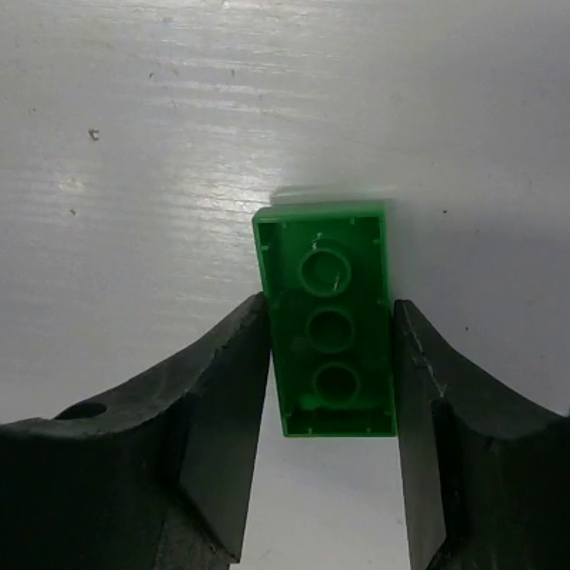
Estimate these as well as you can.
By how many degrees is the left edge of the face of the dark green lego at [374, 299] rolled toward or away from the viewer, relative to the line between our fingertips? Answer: away by 2 degrees
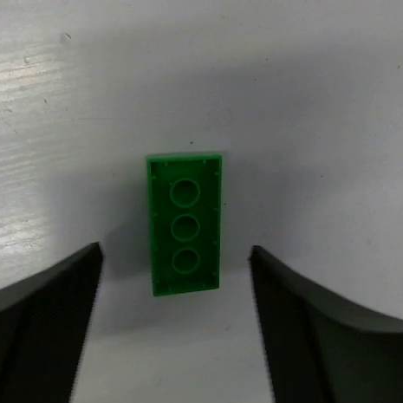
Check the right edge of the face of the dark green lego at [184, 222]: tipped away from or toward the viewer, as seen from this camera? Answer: away
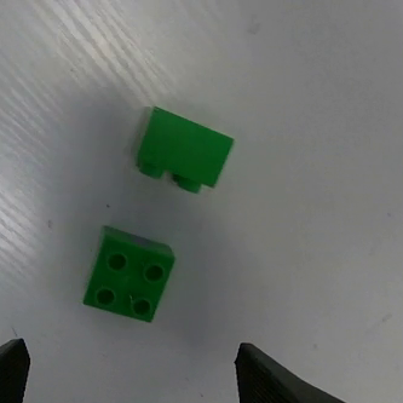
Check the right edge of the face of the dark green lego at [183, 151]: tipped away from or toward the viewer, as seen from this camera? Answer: away
